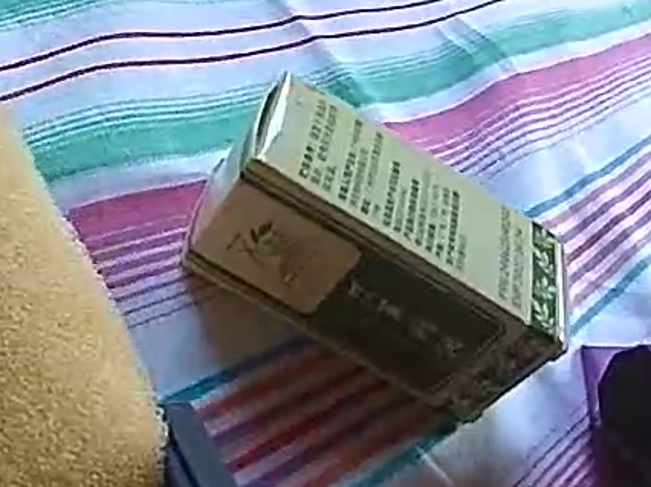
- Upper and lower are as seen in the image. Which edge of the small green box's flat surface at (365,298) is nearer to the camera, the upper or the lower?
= Upper.
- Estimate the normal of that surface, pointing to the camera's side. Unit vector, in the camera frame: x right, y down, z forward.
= x=-0.14, y=0.63, z=-0.76
